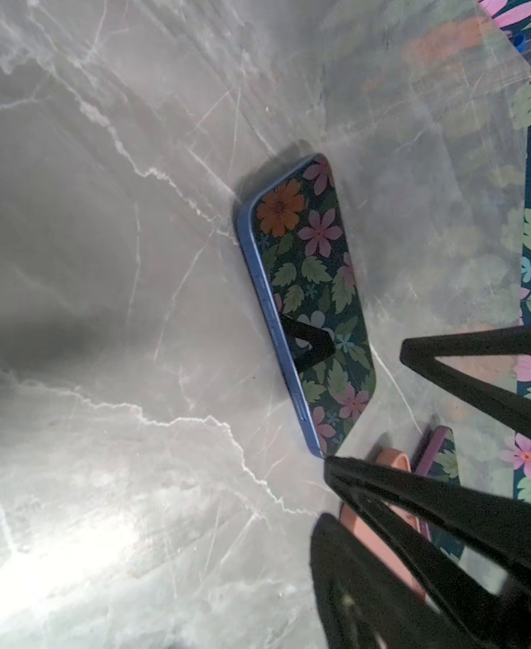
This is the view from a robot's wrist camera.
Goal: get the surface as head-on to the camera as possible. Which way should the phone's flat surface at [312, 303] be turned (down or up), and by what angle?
turn it 5 degrees up

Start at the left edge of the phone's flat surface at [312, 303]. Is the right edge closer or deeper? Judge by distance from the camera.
deeper

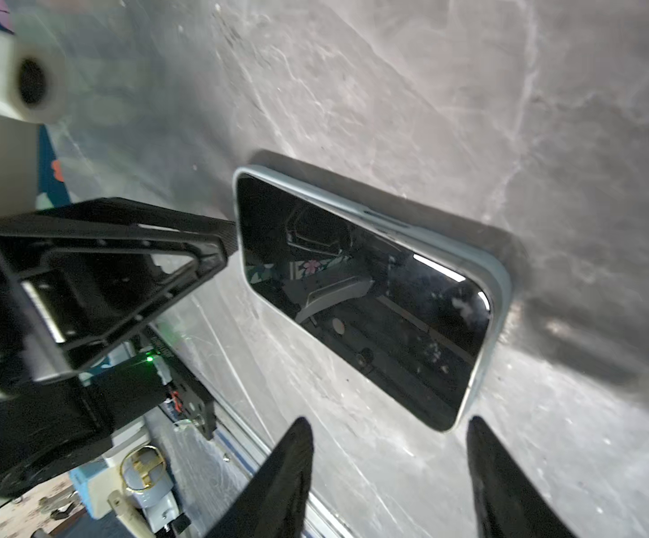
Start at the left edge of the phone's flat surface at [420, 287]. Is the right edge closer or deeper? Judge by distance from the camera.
closer

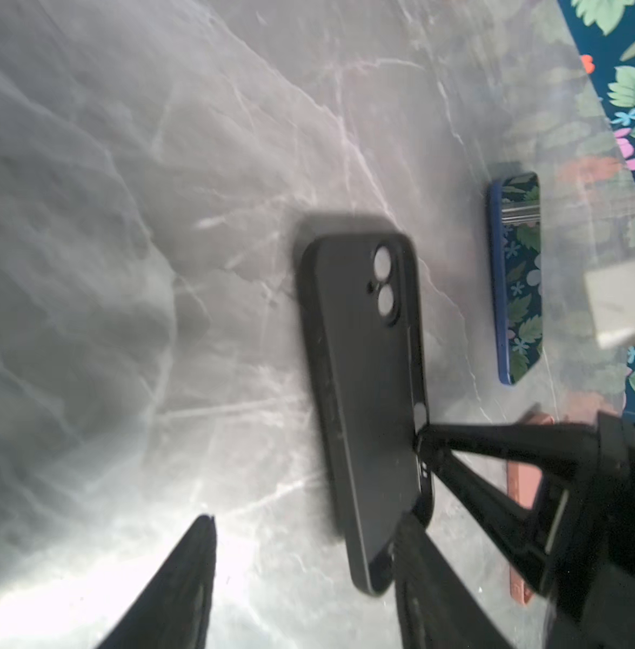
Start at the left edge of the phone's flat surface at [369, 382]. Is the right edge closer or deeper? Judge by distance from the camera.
deeper

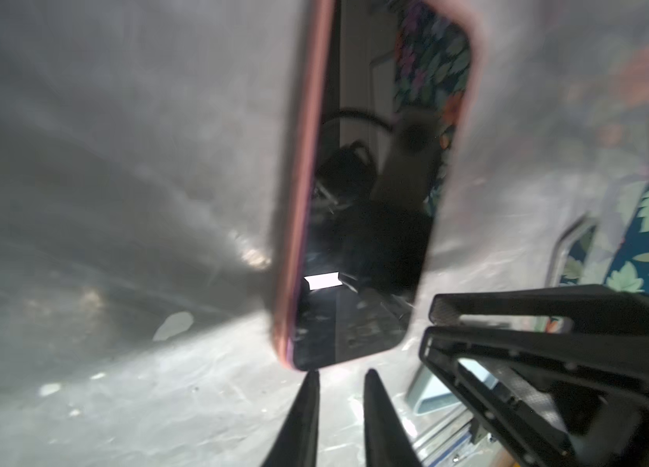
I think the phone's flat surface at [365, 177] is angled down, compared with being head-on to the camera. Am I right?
yes

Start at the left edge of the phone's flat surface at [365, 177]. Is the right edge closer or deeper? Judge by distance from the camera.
deeper

